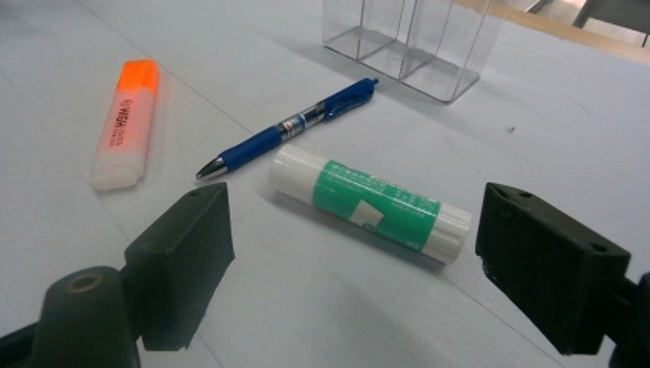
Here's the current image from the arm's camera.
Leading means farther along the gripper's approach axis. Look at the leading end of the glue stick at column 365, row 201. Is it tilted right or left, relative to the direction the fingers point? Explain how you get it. Ends: left column 273, row 162; right column 463, row 242
Axis, right to left (right, down, forward): x=-0.89, y=-0.37, z=0.26
Fingers: x=-0.01, y=-0.31, z=0.95
Result: left
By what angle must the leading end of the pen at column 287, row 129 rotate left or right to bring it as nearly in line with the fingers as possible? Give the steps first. Ends: right column 378, row 82; left column 196, row 177
Axis, left to right (right, down, forward): x=0.75, y=-0.49, z=0.45
Fingers: x=-0.01, y=-0.31, z=0.95
Result: turn it left by 52 degrees
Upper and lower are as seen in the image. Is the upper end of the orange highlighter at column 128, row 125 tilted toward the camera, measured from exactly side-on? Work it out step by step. Ends: upper column 143, row 57; lower column 113, row 192
Axis, lower to upper (right, down, forward): x=-0.23, y=-0.75, z=0.62
Result: no
